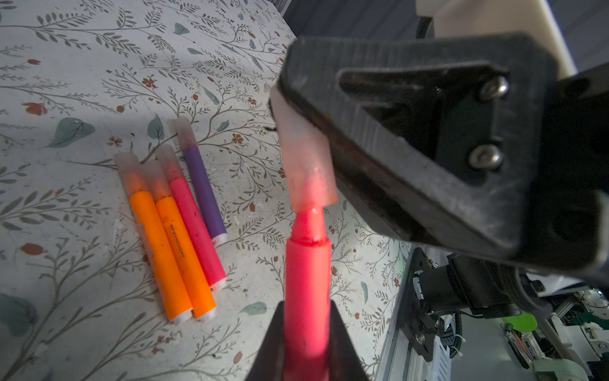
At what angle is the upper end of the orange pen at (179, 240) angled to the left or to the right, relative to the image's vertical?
left by 21°

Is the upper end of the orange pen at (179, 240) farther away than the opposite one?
yes

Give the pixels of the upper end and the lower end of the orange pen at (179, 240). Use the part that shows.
(149, 161) and (210, 320)

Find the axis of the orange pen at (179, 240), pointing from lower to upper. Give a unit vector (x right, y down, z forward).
x=-0.49, y=-0.85, z=0.21

